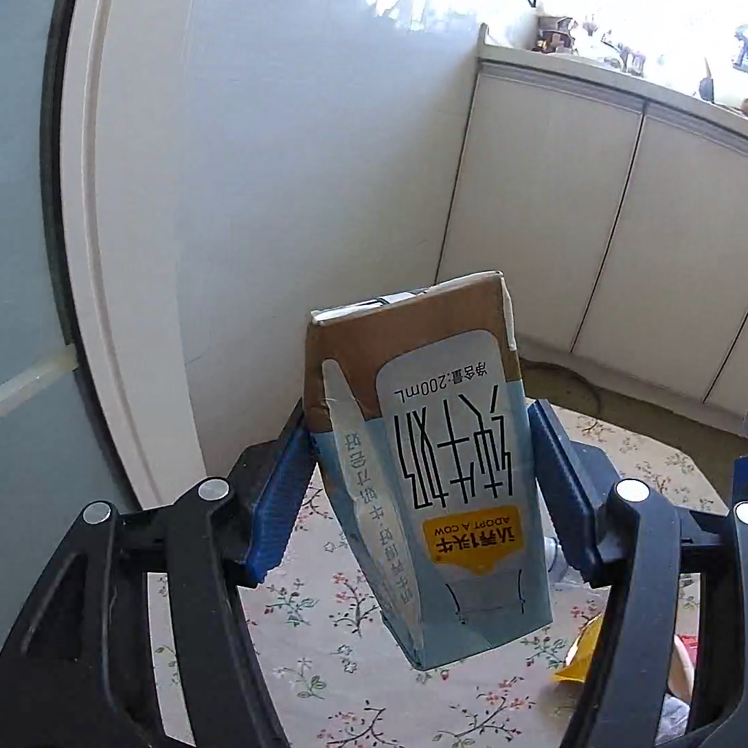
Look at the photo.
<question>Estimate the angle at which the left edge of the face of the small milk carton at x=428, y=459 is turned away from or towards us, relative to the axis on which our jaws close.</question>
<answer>6° towards us.</answer>
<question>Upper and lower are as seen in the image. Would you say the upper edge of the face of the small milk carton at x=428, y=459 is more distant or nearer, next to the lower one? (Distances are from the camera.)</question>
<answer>Nearer.</answer>
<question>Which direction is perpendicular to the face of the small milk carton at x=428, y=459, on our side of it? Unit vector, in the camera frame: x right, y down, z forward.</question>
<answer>[-0.01, 0.20, -0.98]</answer>
